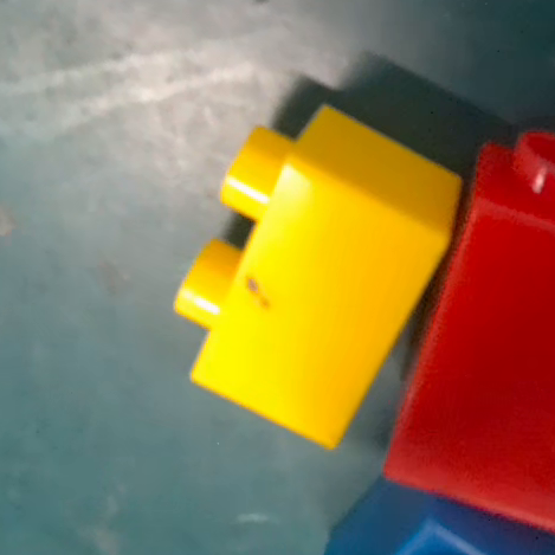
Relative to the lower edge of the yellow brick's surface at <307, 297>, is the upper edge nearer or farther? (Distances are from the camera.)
nearer
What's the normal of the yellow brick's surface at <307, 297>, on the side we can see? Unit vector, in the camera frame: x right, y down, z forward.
[-0.26, 0.49, -0.83]
